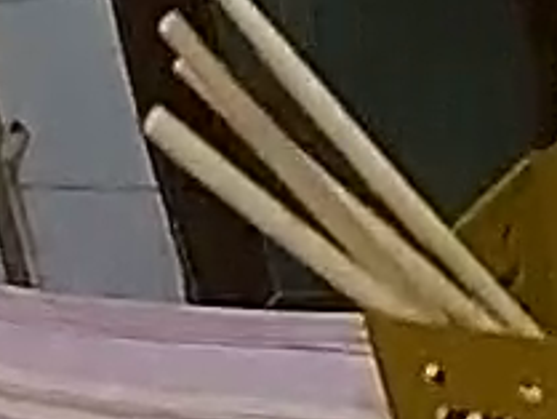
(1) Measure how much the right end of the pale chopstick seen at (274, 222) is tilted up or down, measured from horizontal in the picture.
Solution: down by 39°
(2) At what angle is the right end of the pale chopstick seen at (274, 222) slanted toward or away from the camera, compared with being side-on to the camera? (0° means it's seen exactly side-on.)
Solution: away by 19°
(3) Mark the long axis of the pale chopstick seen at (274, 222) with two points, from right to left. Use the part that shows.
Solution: (406, 324) and (145, 115)
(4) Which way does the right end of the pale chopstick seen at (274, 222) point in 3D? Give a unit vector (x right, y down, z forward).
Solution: x=0.75, y=0.57, z=0.32
